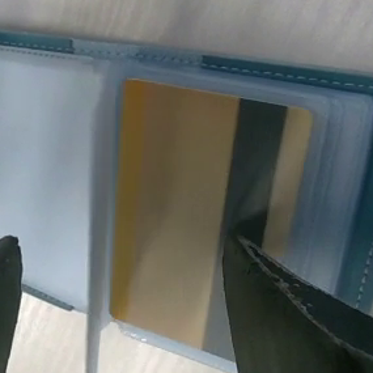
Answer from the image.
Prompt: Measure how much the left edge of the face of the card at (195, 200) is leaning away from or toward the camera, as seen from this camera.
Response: Away by 21°.

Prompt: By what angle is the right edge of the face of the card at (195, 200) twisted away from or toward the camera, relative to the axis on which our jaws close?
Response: Toward by 26°.

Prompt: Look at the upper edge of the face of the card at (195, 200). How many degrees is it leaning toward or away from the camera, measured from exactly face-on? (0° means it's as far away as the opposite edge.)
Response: Toward by 23°.

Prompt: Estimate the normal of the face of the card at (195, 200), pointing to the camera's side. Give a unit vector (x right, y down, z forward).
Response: x=-0.35, y=0.34, z=-0.87

